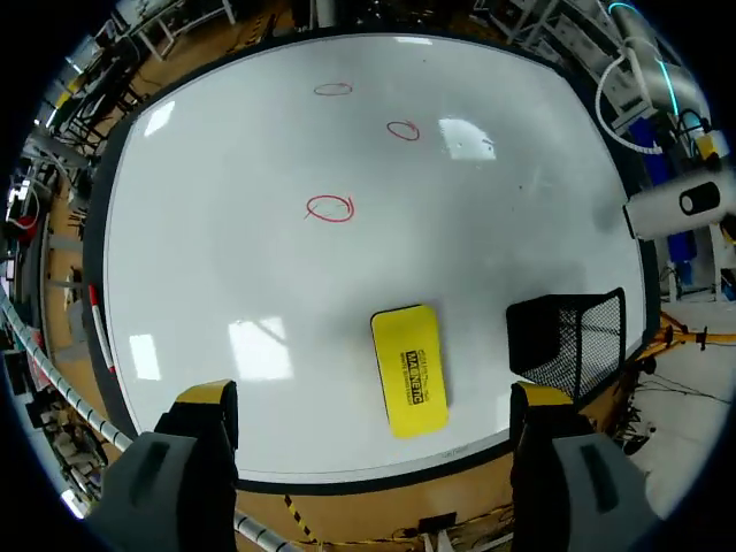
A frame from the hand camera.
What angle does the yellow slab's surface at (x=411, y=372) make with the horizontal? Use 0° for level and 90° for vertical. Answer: 2°.
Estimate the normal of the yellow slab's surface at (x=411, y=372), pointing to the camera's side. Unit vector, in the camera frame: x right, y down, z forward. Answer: (0.00, -0.10, -0.99)
